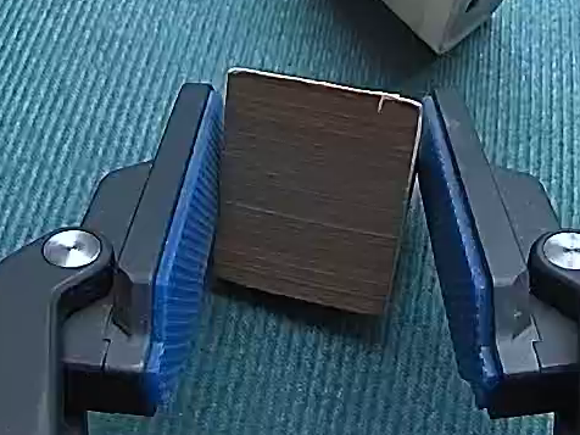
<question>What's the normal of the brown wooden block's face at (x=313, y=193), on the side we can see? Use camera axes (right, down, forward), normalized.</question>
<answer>[-0.27, 0.44, -0.85]</answer>
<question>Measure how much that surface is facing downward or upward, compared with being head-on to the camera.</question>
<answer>Down by 25°</answer>
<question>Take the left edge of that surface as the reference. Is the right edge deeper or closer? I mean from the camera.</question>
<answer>Closer</answer>
